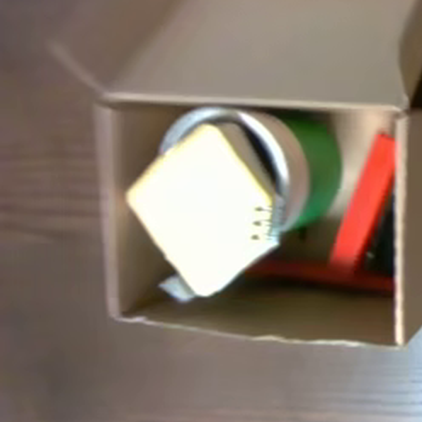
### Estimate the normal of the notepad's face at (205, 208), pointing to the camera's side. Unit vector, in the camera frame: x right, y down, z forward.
[-0.58, 0.13, -0.81]

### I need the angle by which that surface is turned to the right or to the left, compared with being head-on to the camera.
Left by 36°.

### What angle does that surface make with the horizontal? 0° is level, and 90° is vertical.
4°.

